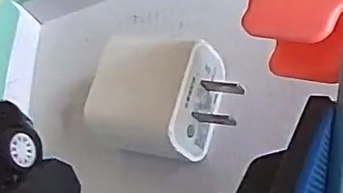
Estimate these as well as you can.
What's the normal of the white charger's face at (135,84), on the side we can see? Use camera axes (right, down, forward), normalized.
x=-0.48, y=-0.42, z=-0.77
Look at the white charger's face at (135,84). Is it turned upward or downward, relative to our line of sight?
Upward.
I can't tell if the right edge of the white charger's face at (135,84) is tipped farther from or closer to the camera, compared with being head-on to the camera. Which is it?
Closer to the camera.
